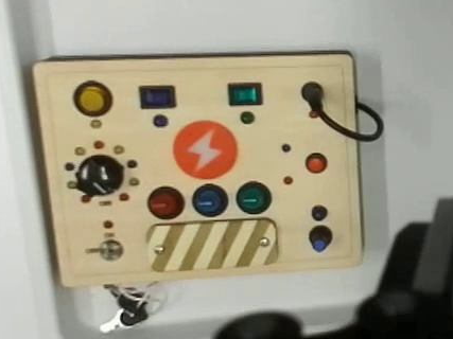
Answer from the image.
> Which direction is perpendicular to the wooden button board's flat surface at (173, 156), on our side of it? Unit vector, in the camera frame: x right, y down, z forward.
[-0.19, 0.22, -0.96]
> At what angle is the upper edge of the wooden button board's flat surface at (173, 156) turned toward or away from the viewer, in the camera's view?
toward by 12 deg
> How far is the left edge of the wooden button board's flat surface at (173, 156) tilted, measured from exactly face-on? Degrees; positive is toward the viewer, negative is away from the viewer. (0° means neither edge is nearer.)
-15
